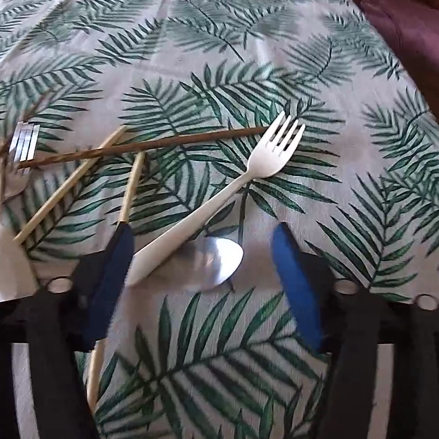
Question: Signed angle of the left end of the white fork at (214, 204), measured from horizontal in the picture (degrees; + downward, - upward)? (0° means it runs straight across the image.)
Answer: 40

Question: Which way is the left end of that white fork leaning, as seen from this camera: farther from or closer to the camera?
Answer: Closer

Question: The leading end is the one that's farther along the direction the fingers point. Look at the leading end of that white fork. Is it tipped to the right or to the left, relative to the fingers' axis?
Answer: Right

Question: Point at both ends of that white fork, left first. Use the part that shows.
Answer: (121, 278) and (304, 125)

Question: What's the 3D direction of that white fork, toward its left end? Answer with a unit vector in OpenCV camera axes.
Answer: x=-0.70, y=0.61, z=-0.37

